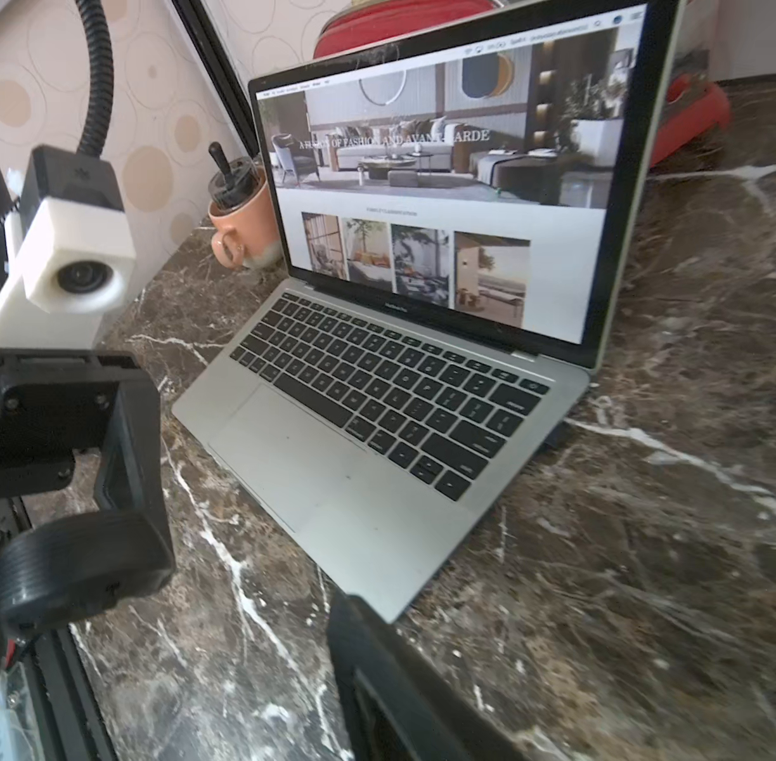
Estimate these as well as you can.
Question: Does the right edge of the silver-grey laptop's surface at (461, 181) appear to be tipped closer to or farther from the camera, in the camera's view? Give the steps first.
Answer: Normal (right, down, forward): [-0.63, 0.55, -0.55]
Result: Closer

